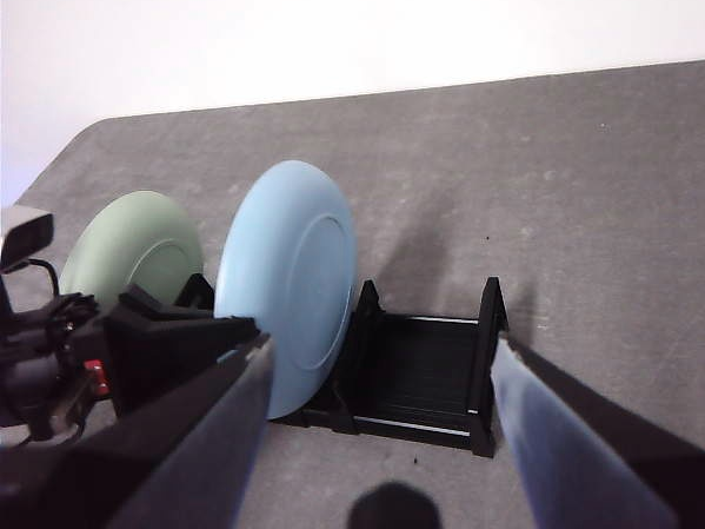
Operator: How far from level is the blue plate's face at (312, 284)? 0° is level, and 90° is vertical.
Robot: 86 degrees
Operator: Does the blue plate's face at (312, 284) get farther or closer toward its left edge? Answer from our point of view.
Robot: closer
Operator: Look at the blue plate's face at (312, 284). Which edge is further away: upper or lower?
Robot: lower
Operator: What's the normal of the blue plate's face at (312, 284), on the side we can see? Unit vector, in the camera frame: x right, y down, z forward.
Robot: x=0.91, y=0.10, z=-0.40
